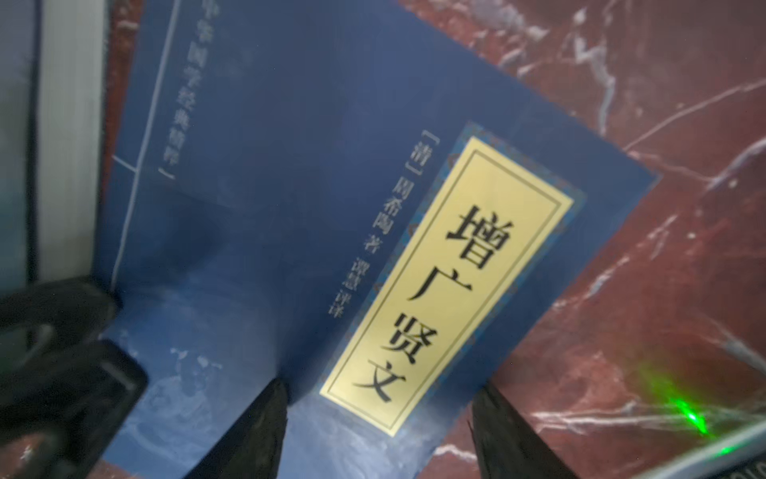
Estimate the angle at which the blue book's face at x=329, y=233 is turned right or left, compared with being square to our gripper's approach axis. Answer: 4° left
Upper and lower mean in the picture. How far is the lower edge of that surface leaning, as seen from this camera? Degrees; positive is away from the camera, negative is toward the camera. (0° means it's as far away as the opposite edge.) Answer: 15
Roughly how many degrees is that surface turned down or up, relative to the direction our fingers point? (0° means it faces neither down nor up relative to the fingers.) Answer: 11° up
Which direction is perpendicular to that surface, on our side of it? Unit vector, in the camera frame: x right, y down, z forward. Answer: x=-0.06, y=0.28, z=-0.96
